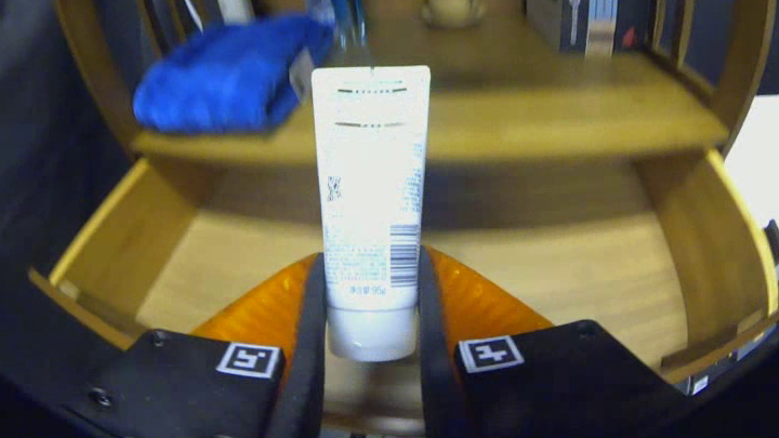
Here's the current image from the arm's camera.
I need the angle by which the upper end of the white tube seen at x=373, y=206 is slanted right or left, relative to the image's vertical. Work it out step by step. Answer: Ends: upper x=372, y=47; lower x=374, y=362
Result: 0°
